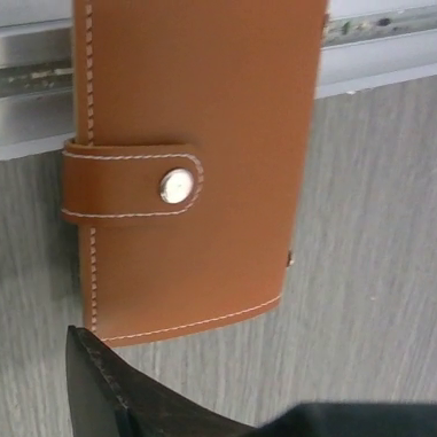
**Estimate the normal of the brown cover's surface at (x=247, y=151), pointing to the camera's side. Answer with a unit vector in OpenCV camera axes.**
[0.60, 0.29, -0.75]

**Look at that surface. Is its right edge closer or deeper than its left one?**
deeper

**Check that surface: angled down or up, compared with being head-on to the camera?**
down

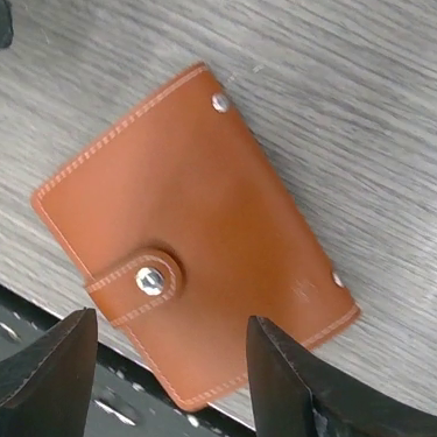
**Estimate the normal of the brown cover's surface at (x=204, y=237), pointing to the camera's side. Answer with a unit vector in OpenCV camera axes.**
[-0.10, 0.13, -0.99]

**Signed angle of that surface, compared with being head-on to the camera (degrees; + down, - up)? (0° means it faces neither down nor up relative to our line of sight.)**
10

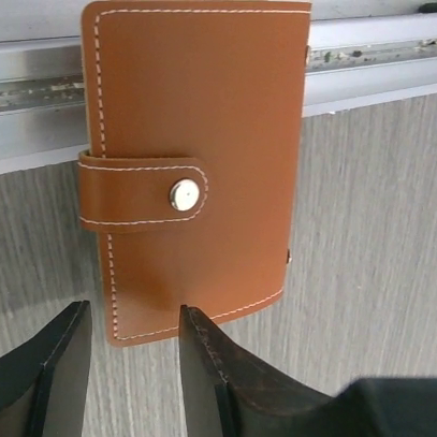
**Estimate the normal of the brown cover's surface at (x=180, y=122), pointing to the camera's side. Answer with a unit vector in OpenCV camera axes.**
[0.56, 0.30, -0.77]

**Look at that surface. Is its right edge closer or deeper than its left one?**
deeper

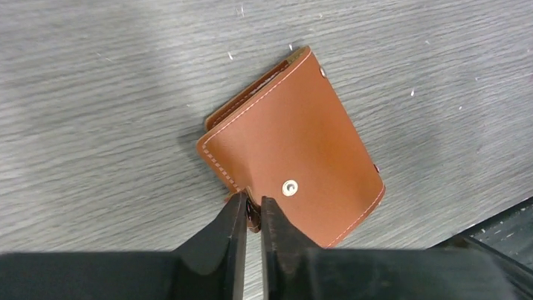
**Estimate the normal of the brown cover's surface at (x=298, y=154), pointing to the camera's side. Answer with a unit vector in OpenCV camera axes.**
[0.39, 0.16, -0.91]

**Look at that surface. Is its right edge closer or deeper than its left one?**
deeper

